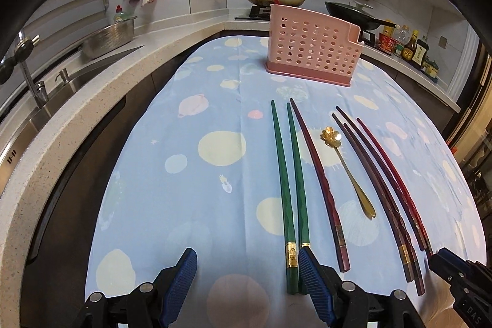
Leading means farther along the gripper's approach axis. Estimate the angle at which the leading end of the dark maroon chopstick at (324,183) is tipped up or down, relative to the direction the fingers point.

45 degrees up

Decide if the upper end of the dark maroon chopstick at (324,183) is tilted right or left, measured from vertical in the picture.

left

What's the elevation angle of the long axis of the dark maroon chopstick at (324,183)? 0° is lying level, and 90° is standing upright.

0 degrees

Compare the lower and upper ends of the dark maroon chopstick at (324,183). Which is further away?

upper

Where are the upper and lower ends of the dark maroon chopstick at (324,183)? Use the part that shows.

(290,98) and (345,271)

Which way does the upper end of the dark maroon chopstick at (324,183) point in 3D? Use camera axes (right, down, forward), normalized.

(-0.06, -0.76, 0.64)

